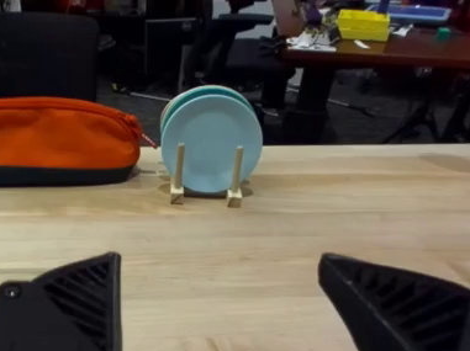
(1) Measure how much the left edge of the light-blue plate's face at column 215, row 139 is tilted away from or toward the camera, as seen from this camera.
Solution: 5 deg toward the camera
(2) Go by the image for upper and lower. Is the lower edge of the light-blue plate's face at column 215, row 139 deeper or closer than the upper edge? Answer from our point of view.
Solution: Deeper
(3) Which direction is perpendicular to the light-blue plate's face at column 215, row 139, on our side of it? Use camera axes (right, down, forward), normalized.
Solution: (0.13, 0.35, -0.93)
